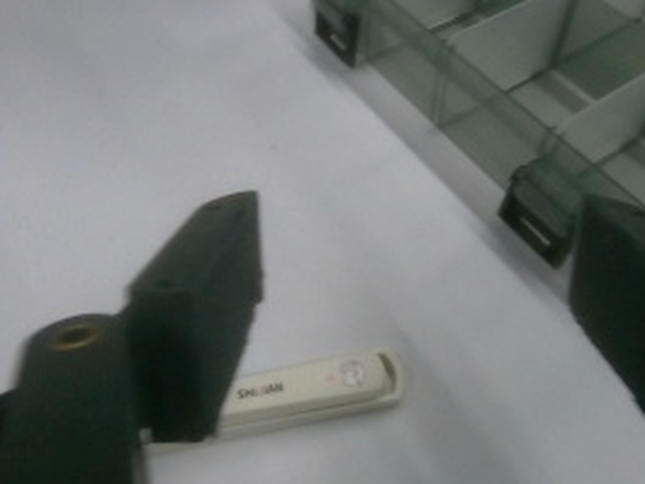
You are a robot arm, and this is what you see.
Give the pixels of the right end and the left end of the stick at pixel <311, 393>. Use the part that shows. <405, 376> and <212, 412>
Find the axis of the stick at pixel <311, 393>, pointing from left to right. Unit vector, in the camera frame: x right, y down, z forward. [0.99, -0.12, 0.12]
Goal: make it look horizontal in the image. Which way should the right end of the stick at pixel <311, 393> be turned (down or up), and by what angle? turn it down by 11 degrees
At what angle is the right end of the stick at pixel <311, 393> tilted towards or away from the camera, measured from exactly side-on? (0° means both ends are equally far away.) away by 4 degrees
